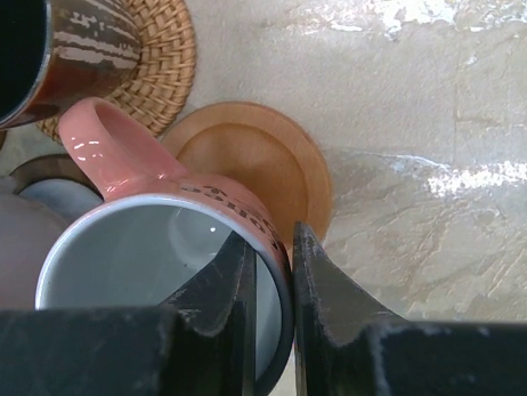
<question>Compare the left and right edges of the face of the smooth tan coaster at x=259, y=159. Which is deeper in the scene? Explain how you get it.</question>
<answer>Normal (right, down, forward): x=-0.20, y=0.25, z=-0.95
Result: the left edge</answer>
